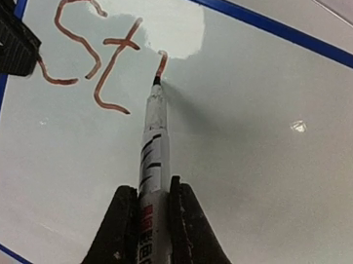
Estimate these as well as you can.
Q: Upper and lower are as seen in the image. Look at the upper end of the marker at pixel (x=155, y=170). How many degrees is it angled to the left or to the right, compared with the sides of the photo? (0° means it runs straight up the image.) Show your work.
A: Ends: upper (x=157, y=76); lower (x=152, y=263)
Result: 2° right
